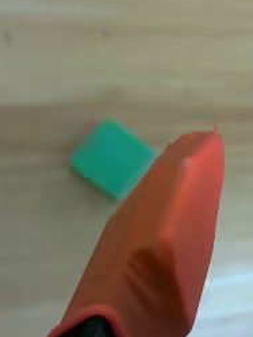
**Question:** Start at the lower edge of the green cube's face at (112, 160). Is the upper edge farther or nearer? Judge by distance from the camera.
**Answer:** farther

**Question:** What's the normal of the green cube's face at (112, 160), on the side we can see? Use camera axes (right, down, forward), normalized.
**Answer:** [0.02, -0.17, -0.99]

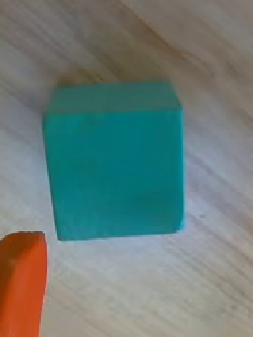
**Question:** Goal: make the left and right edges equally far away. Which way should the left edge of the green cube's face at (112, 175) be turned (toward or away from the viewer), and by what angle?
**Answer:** turn it away from the viewer by 1°

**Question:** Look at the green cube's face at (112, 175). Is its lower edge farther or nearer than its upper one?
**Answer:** farther

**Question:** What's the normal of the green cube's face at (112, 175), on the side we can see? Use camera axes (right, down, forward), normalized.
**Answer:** [0.04, 0.34, -0.94]

